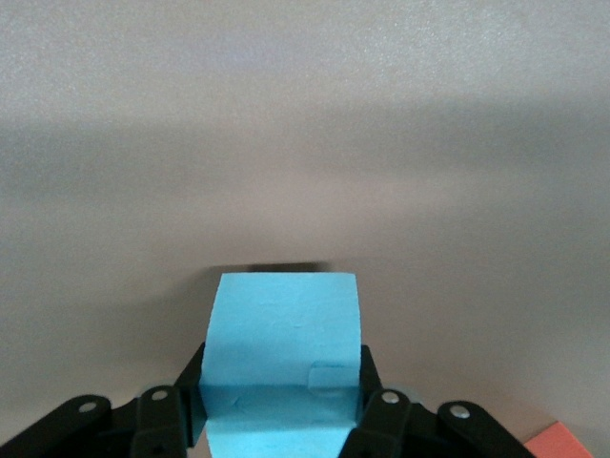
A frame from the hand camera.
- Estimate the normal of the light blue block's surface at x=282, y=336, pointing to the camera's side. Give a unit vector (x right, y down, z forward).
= [-0.02, -0.81, -0.59]
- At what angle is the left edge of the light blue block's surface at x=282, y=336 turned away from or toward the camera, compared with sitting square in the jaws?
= 0 degrees
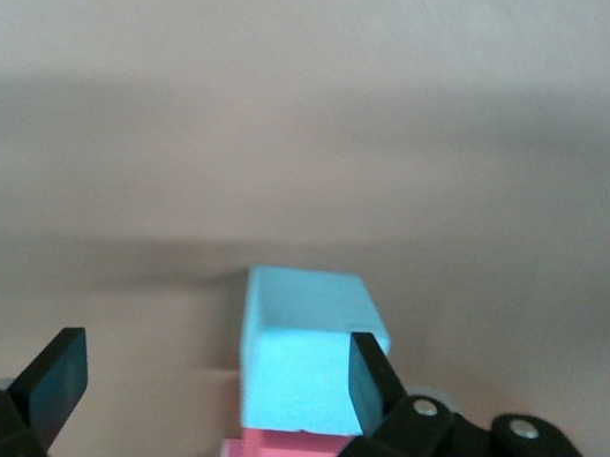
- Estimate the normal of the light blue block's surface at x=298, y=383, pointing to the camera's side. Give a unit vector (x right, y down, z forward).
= [0.10, 0.41, -0.91]
